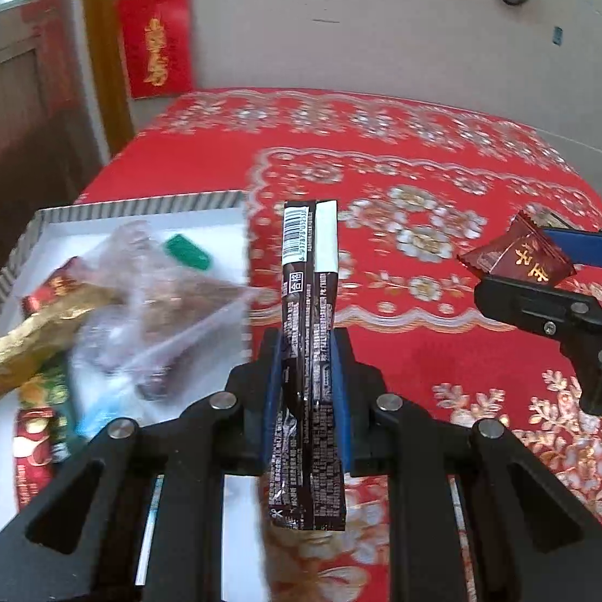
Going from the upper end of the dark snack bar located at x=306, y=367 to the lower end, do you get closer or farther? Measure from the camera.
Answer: Closer
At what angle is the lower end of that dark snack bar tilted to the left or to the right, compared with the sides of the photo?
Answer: To the left by 1 deg
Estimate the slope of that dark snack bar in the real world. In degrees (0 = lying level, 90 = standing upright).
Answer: 15 deg
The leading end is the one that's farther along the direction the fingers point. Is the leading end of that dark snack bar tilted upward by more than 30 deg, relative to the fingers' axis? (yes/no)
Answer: Yes
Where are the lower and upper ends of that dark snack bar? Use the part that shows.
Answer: x=304, y=530 and x=308, y=200
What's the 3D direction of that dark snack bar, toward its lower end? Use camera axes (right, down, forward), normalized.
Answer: [-0.02, 0.92, -0.39]
